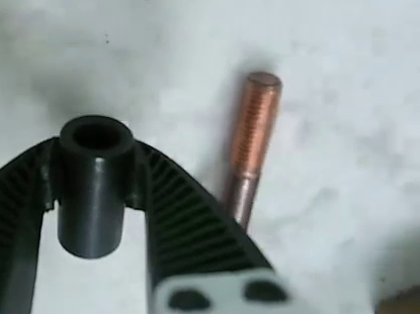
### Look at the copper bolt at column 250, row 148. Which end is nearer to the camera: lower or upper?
upper

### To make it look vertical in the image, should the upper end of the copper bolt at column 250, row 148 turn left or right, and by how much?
turn it left by 12 degrees

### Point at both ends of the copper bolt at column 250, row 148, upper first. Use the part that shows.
column 267, row 72 and column 234, row 225

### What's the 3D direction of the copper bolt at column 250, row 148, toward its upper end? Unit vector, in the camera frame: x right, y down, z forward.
x=0.15, y=-0.83, z=-0.54

